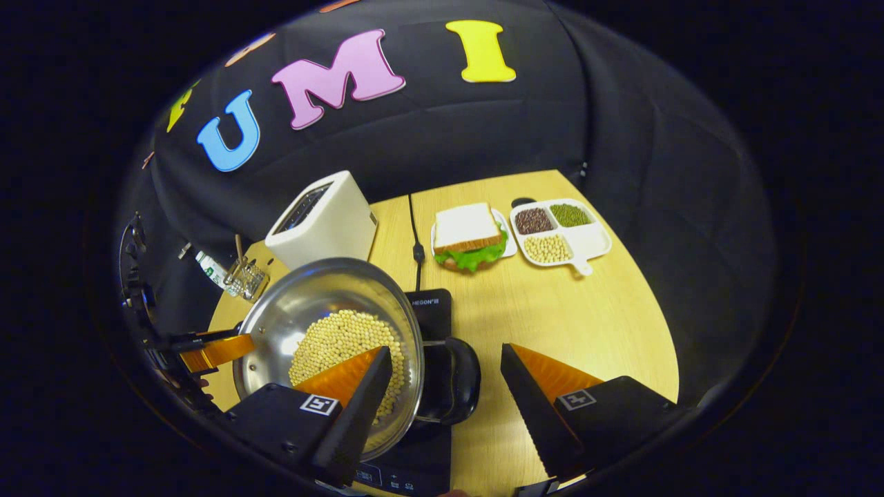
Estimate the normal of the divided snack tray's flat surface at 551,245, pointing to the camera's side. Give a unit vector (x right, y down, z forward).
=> x=-0.29, y=-0.66, z=-0.70
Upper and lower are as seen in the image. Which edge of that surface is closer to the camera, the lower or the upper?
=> the lower edge
